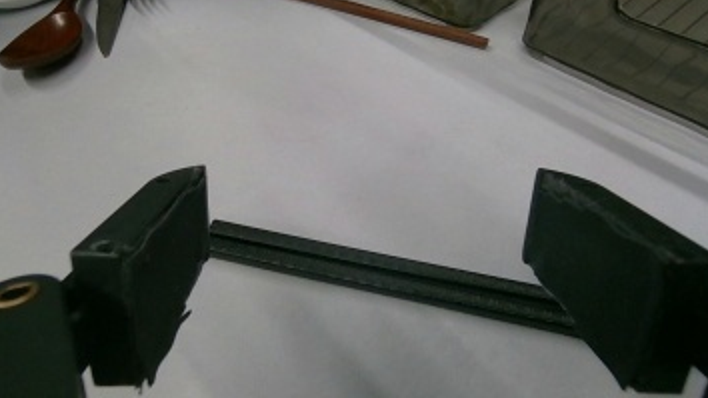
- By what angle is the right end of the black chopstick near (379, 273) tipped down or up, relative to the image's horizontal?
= 12 degrees down
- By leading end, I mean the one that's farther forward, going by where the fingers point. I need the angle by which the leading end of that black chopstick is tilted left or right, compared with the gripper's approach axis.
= 72 degrees left
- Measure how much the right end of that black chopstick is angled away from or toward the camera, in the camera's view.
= 7 degrees toward the camera
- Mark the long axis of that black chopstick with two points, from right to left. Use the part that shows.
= (576, 313) and (208, 236)
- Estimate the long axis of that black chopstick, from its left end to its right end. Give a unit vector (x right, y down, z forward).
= x=0.97, y=0.16, z=-0.19
